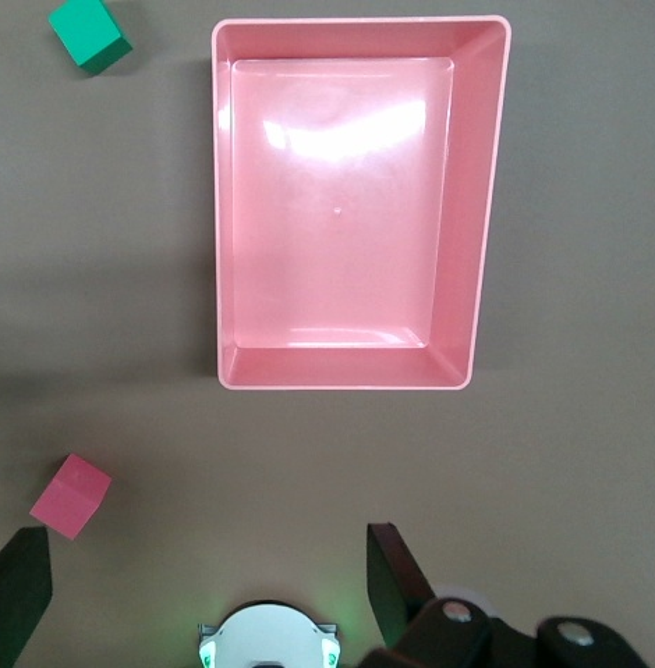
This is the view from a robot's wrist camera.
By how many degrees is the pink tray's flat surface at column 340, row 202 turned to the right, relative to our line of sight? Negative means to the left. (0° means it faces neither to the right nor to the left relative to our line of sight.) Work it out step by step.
Normal (right, down, forward): x=0.11, y=0.30, z=-0.95
Result: 8

